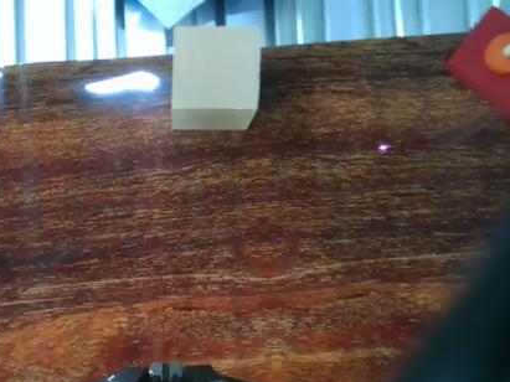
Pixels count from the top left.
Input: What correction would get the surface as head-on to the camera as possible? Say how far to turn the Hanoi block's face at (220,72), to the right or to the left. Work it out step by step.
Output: Normal (right, down, forward): [0.14, -0.13, -0.98]
Result: Turn it to the left by 5 degrees
